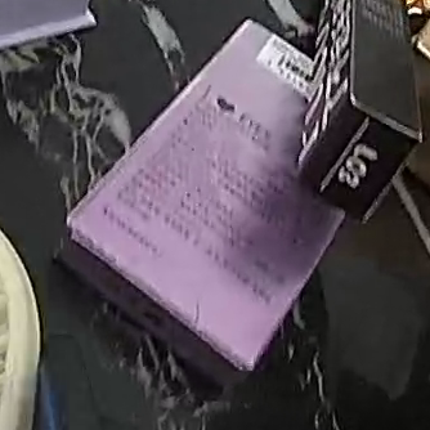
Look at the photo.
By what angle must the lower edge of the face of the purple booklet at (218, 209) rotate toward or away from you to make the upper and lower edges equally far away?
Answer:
Turn it away from me by 32°
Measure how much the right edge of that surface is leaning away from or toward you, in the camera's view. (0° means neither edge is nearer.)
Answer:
Away from me by 25°
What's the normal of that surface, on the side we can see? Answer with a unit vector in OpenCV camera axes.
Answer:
x=0.37, y=-0.49, z=-0.79
